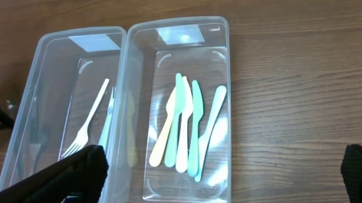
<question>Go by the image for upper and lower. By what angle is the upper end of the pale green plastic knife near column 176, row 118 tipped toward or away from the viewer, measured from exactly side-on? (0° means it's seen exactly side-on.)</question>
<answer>6 deg away</answer>
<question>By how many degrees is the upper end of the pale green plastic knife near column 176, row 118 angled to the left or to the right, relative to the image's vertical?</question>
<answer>9 deg right</answer>
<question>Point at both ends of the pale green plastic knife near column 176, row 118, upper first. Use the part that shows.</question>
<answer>column 183, row 73 and column 168, row 167</answer>
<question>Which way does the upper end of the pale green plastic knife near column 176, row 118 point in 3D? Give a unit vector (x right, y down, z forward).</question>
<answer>x=0.14, y=-0.97, z=0.18</answer>
